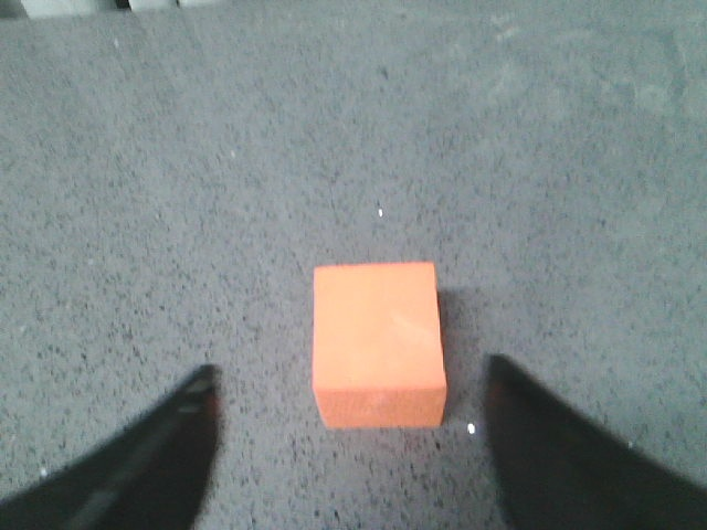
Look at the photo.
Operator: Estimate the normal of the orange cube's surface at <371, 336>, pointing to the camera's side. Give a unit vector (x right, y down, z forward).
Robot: (-0.06, -0.53, -0.85)
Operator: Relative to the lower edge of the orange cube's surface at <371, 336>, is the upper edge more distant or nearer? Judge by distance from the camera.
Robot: more distant
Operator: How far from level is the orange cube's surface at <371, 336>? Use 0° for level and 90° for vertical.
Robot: 1°
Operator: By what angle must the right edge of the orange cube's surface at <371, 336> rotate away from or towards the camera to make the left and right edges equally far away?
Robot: turn it away from the camera by 2°
